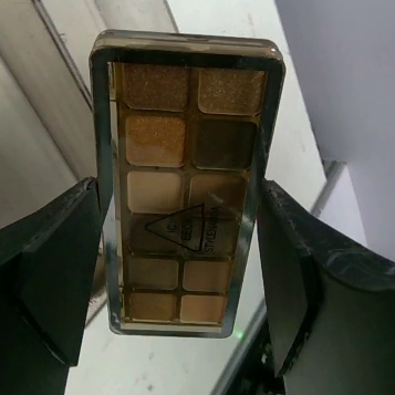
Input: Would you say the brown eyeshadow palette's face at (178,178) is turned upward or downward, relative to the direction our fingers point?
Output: up
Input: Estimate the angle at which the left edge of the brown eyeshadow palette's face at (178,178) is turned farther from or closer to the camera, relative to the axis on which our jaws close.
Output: closer by 1 degree
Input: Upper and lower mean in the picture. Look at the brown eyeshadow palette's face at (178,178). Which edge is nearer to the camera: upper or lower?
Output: upper
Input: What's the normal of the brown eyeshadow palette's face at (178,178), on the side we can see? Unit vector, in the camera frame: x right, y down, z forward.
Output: [0.01, 0.66, -0.75]
